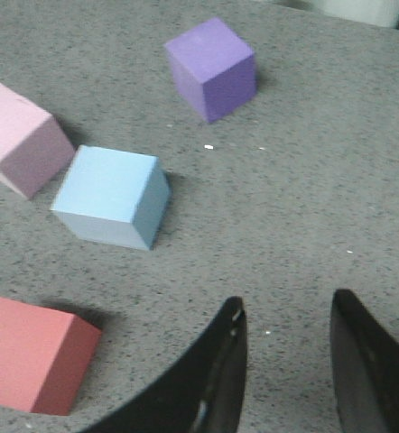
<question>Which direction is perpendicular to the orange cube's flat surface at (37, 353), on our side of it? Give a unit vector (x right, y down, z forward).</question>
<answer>(-0.10, -0.44, -0.89)</answer>
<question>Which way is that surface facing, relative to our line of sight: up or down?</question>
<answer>up</answer>
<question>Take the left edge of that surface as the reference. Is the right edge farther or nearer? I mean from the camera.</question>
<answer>nearer</answer>
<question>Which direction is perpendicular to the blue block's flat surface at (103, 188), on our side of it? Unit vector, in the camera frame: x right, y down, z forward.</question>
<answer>(-0.12, -0.42, -0.90)</answer>
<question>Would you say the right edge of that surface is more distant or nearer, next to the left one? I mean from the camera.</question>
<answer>nearer</answer>
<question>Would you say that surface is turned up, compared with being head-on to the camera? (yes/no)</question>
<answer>yes</answer>
